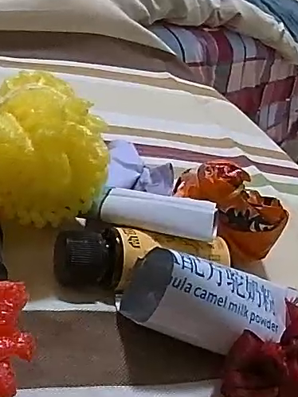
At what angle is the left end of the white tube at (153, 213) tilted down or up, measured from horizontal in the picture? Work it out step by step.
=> Ends: left (88, 202); right (217, 225)
Result: 10° up
